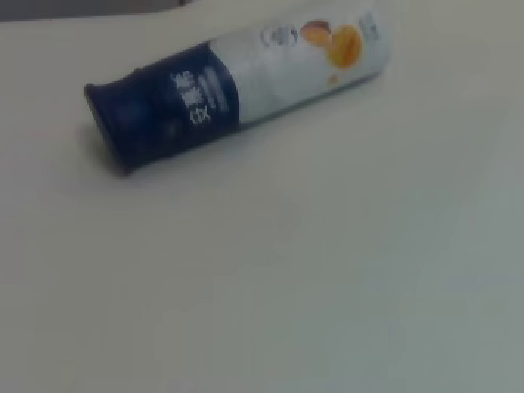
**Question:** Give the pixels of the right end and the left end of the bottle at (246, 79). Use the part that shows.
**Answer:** (389, 27) and (98, 132)

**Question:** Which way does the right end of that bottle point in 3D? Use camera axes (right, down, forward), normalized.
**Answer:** (0.90, -0.38, 0.18)

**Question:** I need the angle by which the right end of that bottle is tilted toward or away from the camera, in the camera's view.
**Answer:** 13° away from the camera.

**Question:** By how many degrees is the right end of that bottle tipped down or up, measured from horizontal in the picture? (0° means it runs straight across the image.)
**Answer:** 20° up.

